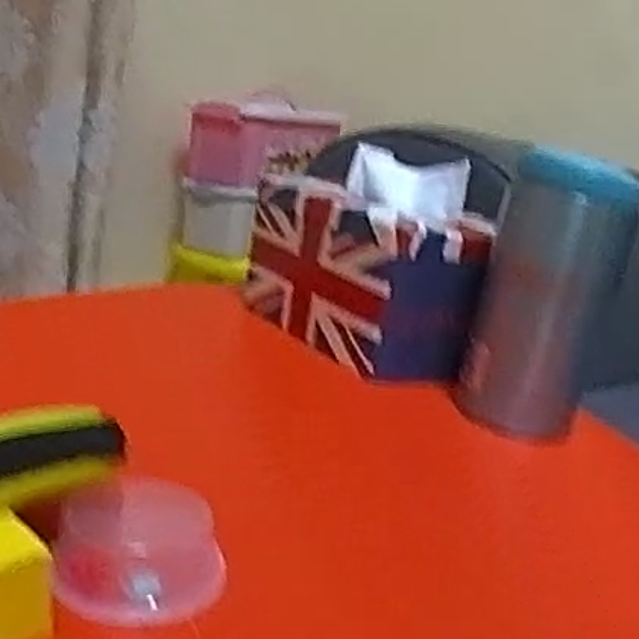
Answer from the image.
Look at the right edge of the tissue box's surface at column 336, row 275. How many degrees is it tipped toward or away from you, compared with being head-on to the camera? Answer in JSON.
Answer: {"direction": "toward", "degrees": 58}
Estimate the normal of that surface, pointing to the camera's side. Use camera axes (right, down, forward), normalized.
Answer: x=-0.85, y=0.01, z=-0.52
